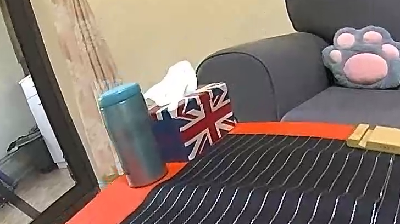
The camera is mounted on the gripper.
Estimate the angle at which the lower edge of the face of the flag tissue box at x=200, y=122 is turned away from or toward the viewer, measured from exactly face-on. Toward the viewer by 4 deg
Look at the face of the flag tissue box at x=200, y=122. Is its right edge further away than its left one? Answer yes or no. Yes
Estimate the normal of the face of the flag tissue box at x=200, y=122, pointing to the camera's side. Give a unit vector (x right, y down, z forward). x=0.81, y=-0.06, z=-0.58
